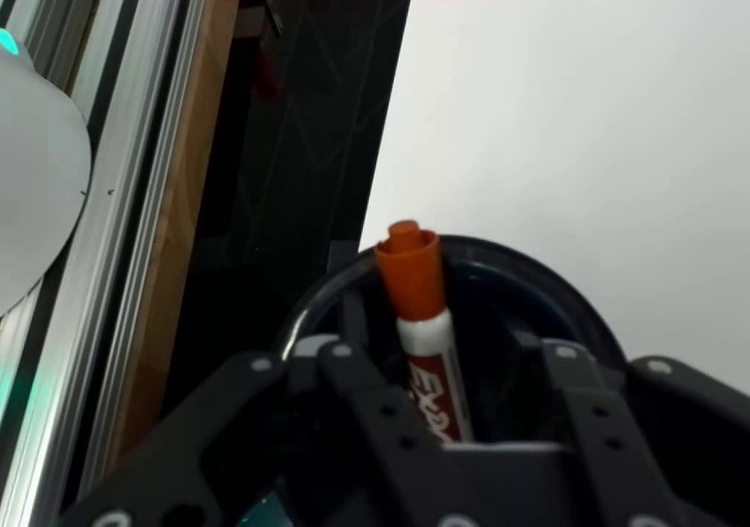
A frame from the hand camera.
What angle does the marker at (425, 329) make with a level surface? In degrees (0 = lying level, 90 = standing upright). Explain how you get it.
Ends: upper (402, 221); lower (451, 444)
Axis, lower to upper (right, down, forward): x=-0.22, y=-0.91, z=-0.34
Up: x=-0.11, y=-0.38, z=-0.92
Result: 43 degrees
